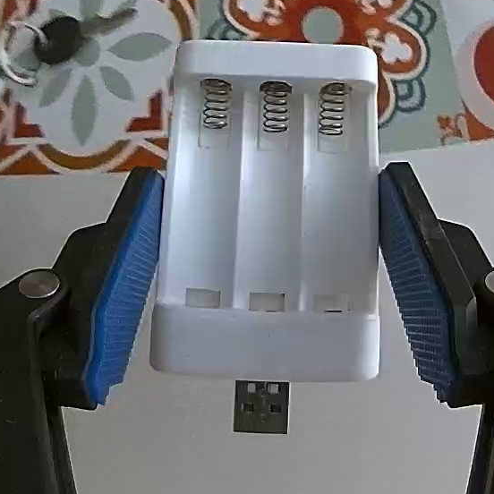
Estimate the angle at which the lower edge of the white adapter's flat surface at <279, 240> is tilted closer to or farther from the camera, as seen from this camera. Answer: 1° closer to the camera
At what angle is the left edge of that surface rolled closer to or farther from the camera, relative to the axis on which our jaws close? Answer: 1° farther from the camera
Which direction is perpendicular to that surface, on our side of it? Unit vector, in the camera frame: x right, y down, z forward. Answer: (-0.05, 0.00, -1.00)
